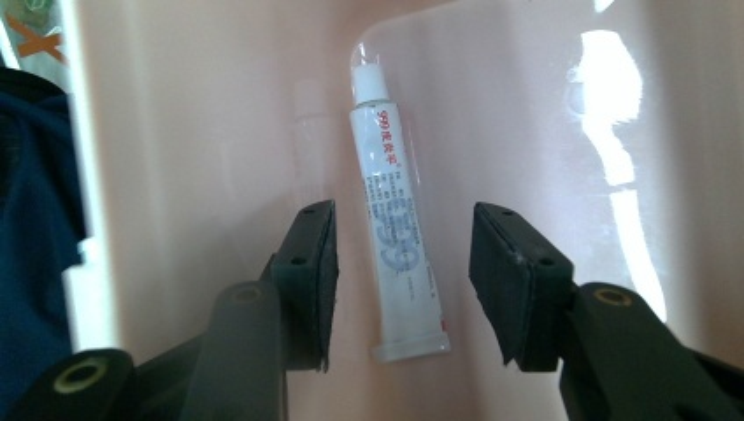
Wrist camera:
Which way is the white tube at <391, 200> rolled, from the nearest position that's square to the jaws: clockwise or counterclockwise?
Counterclockwise.
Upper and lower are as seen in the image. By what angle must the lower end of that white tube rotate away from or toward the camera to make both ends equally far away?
Turn it toward the camera by 3 degrees.
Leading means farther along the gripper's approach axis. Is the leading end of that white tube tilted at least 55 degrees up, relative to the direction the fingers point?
Yes.
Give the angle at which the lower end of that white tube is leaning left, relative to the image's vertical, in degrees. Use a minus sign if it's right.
-10
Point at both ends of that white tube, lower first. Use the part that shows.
<418, 357> and <364, 42>
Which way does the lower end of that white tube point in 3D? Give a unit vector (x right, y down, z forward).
(0.17, 0.98, 0.06)
